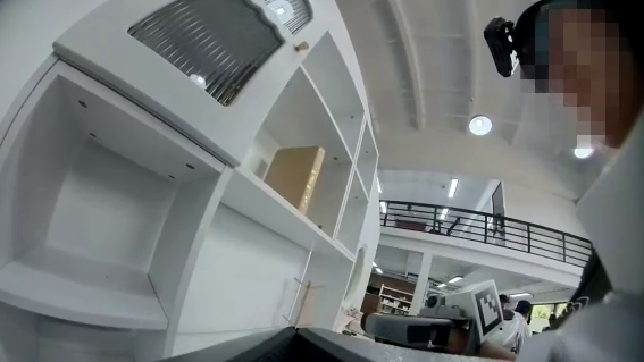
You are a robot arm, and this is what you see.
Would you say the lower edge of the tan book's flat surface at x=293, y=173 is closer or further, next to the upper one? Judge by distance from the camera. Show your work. Normal (right, down, forward): x=-0.30, y=-0.55, z=-0.78
Result: closer
